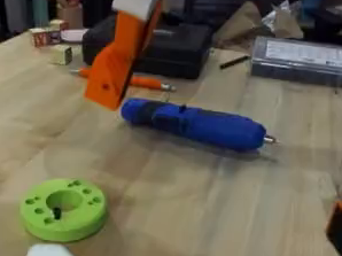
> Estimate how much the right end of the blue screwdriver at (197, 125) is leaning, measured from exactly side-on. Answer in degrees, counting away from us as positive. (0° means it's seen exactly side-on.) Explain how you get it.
Ends: right (275, 144); left (121, 106)
Axis, left to right (right, down, forward): x=0.92, y=0.24, z=-0.31
Result: -15
